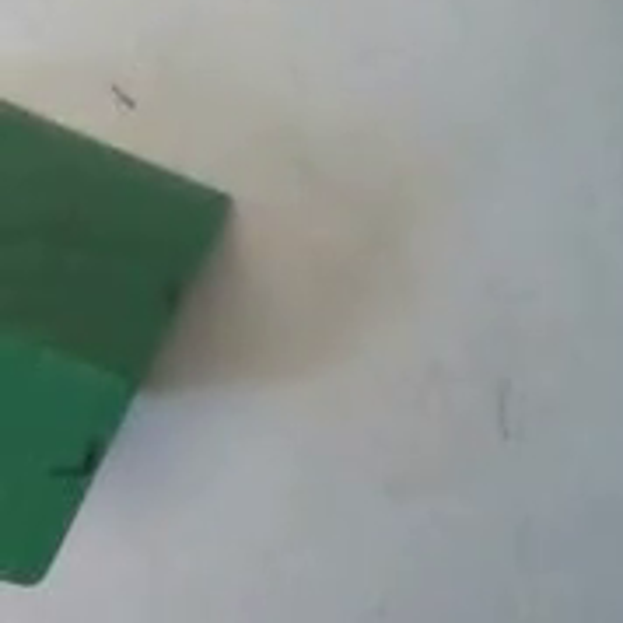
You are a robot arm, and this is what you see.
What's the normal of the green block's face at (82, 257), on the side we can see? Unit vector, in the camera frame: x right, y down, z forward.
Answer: x=0.35, y=-0.68, z=-0.64
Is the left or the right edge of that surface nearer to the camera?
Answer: The left edge
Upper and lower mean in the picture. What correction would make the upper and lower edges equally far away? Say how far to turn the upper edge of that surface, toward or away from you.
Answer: Turn it toward me by 47°
